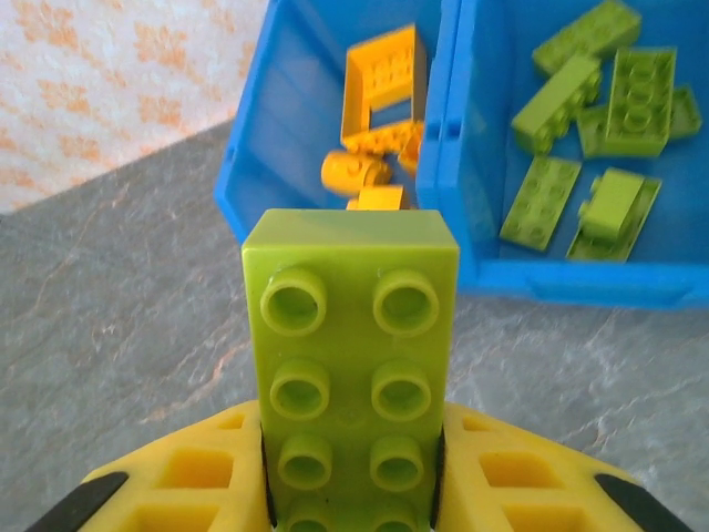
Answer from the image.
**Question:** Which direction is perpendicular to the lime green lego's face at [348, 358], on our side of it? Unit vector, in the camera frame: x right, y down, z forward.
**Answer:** [-0.03, 0.34, -0.94]

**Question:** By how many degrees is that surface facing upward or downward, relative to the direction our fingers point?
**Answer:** up by 6°

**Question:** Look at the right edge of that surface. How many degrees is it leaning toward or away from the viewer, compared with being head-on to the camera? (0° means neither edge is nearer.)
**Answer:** toward by 3°

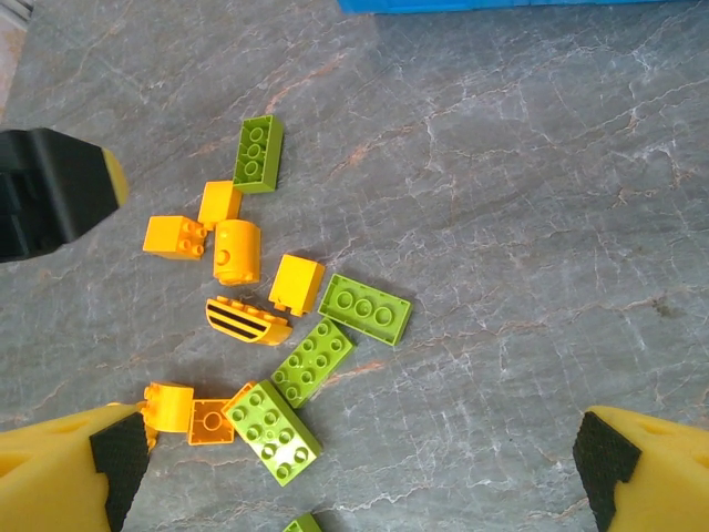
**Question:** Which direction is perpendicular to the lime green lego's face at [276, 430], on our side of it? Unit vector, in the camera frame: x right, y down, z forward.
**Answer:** [-0.17, -0.11, -0.98]

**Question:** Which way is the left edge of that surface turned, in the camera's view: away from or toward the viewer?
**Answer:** away

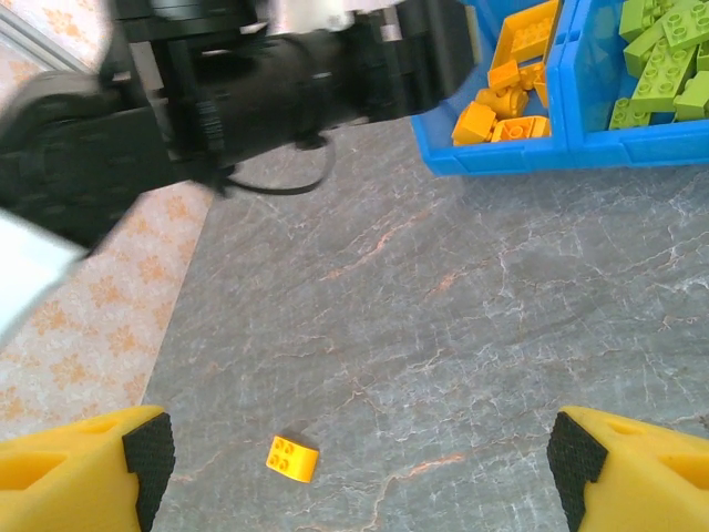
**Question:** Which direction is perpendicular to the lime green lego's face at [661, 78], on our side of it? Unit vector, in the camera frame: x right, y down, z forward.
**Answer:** [-0.60, -0.39, -0.70]

